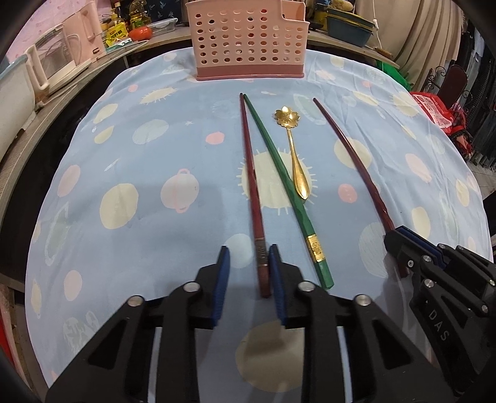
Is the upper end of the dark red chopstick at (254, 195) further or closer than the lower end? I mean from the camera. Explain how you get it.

Ends: upper (240, 93); lower (266, 297)
Axis, lower to upper (right, down, forward): (-0.09, -0.86, 0.51)
Result: Further

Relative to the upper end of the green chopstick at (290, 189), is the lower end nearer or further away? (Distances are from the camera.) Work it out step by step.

Ends: lower (328, 288); upper (243, 94)
Axis, upper to lower (right, down, forward): (0.24, 0.83, -0.50)
Result: Nearer

